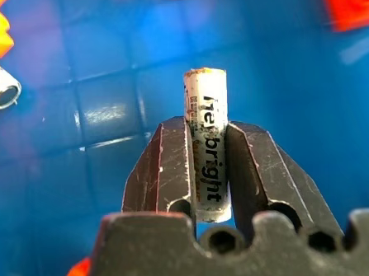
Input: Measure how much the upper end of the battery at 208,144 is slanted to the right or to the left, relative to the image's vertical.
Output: Left by 4 degrees
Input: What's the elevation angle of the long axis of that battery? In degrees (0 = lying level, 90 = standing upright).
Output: 12 degrees
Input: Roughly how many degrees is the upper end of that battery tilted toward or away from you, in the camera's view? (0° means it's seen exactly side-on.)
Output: Toward by 5 degrees
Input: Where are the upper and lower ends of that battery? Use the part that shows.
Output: 203,67 and 213,222
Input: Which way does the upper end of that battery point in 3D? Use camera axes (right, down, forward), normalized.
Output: [-0.07, -1.00, -0.06]
